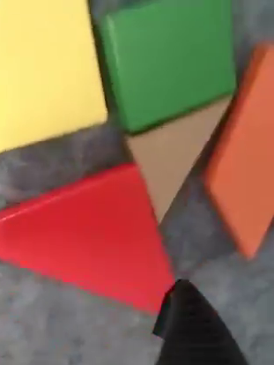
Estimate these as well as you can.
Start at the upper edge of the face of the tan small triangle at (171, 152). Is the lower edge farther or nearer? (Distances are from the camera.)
Farther.

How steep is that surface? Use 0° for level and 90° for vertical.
3 degrees.

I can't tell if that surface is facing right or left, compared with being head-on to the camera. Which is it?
Right.

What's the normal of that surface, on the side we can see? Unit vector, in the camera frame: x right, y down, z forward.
x=0.30, y=0.31, z=-0.90

